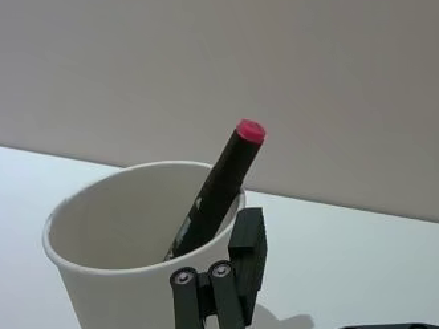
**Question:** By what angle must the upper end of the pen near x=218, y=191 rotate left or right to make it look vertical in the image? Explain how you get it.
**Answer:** Ends: upper x=256, y=122; lower x=177, y=265
Result: Turn it left by 29°.

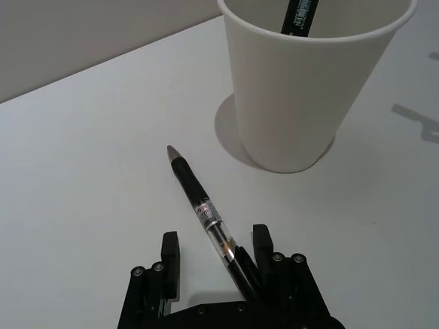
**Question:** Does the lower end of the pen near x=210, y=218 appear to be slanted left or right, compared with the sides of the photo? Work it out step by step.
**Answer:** Ends: lower x=258, y=299; upper x=168, y=145
Result: Right.

